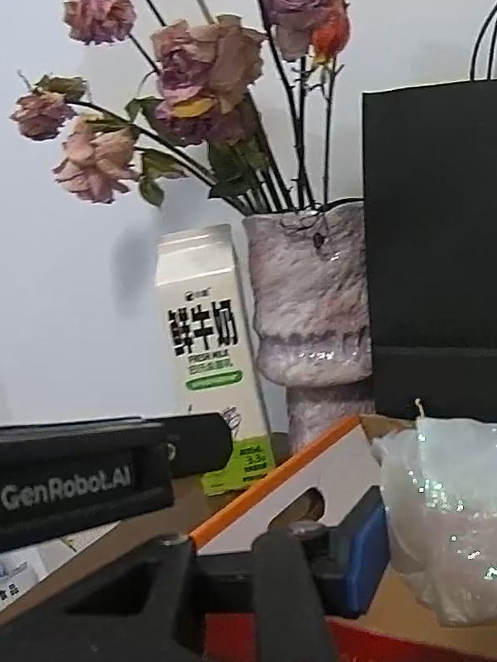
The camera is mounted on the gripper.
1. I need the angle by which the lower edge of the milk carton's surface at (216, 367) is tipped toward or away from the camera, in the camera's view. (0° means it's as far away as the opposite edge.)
Away by 15°.
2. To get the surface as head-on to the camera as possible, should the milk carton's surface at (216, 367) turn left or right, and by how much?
Turn it right by 6°.
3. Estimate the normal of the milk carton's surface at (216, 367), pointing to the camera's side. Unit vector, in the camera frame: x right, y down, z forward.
[-0.06, 0.20, -0.98]
